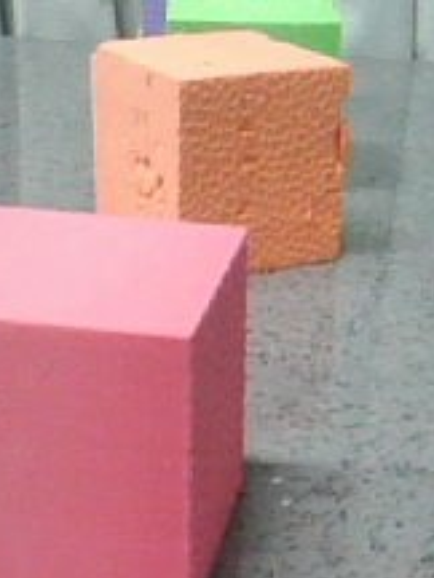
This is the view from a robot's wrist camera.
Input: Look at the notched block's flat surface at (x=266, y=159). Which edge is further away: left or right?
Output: right
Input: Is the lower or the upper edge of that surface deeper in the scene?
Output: lower
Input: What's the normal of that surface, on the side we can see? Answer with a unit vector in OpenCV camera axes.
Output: x=0.45, y=0.32, z=-0.83
